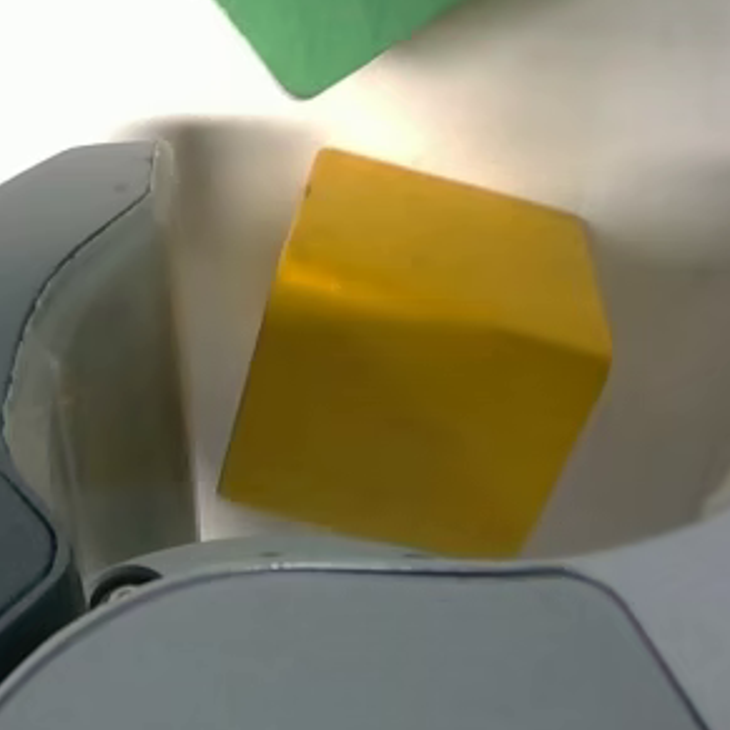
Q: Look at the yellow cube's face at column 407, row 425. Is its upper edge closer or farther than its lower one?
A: Closer
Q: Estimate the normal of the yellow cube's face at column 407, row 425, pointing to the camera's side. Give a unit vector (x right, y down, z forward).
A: x=-0.08, y=0.48, z=-0.87
